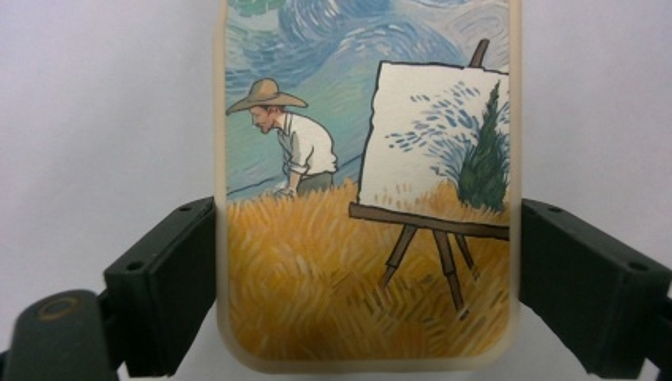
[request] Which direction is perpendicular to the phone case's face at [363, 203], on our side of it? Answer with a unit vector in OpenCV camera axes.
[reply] (-0.03, 0.01, -1.00)
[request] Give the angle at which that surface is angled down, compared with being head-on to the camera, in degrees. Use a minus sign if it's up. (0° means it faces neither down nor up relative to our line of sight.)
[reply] 3
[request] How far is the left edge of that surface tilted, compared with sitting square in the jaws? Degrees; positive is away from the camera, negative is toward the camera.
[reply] 1
